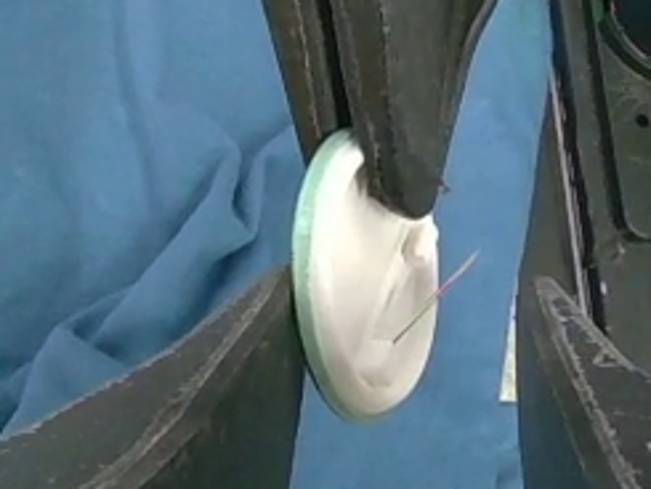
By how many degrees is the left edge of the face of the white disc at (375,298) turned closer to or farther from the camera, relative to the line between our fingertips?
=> 65 deg closer.
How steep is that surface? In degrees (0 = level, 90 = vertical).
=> 48 deg.
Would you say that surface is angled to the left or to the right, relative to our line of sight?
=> Right.
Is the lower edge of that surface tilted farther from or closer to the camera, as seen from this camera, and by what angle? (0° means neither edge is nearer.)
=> 0 deg.
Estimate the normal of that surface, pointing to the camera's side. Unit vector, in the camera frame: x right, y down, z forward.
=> [0.84, -0.02, -0.54]
